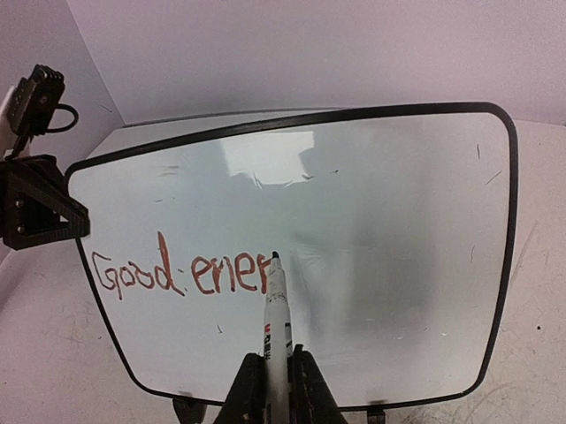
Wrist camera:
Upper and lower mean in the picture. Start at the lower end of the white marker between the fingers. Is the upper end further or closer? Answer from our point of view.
Further.
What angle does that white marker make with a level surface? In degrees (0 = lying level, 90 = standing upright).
23°.
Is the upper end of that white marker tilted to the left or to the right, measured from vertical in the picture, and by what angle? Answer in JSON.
{"direction": "none", "degrees": 0}
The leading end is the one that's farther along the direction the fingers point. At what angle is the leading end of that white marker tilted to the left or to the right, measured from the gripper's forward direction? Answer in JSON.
{"direction": "none", "degrees": 0}
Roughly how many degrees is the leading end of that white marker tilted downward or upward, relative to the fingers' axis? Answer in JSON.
{"direction": "down", "degrees": 4}
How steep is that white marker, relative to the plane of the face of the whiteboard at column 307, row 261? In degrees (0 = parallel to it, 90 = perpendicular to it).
77°.
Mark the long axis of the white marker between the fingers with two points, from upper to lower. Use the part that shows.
column 276, row 252 and column 277, row 423
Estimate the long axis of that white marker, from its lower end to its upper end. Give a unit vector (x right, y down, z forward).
(-0.02, -0.38, 0.92)
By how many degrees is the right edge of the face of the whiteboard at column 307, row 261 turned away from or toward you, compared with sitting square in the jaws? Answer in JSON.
{"direction": "toward", "degrees": 11}
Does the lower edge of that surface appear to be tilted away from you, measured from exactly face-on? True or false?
True.
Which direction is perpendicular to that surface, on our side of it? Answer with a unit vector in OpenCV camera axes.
(-0.16, 0.25, -0.95)
